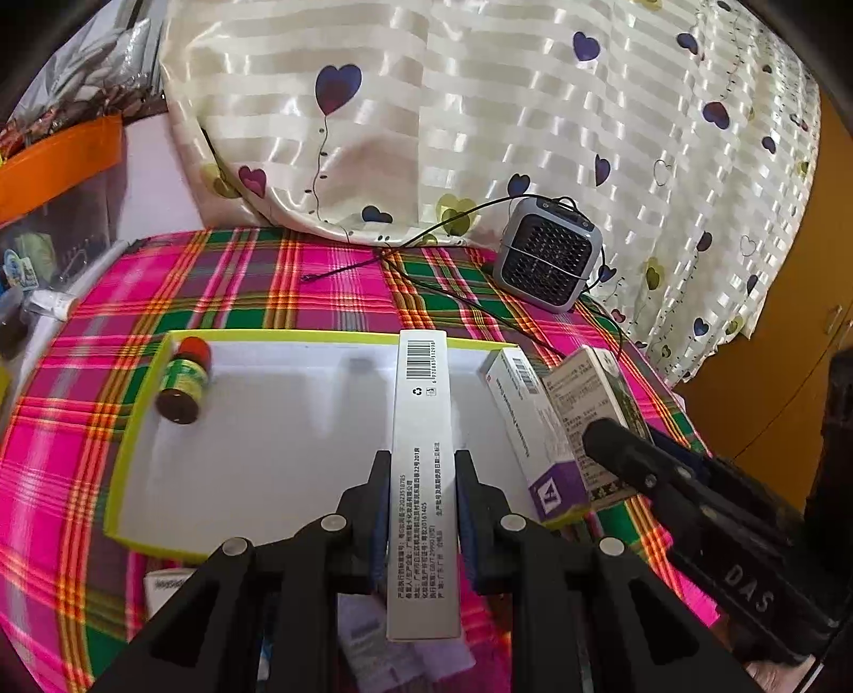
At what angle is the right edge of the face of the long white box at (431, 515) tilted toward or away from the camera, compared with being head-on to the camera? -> away by 4 degrees
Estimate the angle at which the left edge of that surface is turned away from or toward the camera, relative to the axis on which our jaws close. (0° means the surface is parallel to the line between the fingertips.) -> toward by 2 degrees
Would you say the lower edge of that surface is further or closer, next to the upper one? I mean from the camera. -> closer
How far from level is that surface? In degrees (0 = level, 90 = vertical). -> 12 degrees
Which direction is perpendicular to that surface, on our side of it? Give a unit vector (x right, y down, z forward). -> x=0.06, y=-0.72, z=-0.69
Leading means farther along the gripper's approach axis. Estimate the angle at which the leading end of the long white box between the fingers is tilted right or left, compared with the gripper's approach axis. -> left by 1 degree
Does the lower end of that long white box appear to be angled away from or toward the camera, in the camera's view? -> toward
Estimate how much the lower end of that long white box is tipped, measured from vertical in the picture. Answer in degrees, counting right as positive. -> 1
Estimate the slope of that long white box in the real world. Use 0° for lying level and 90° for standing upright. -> 4 degrees
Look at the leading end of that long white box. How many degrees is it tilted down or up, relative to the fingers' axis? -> up by 33 degrees
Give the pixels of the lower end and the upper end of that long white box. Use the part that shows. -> (427, 641) and (421, 330)
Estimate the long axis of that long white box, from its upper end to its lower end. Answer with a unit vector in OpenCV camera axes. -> x=0.02, y=0.69, z=-0.72
